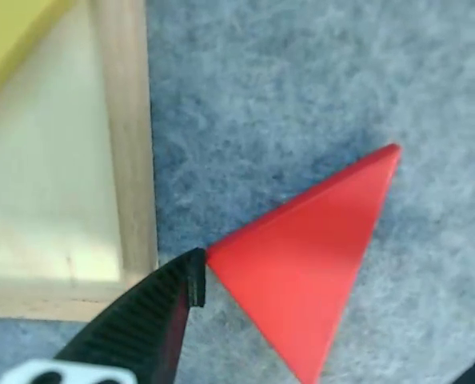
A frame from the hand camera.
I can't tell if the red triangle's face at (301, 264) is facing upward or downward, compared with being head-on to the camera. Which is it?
down

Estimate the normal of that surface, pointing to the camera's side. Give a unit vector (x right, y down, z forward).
(-0.07, 0.35, -0.94)

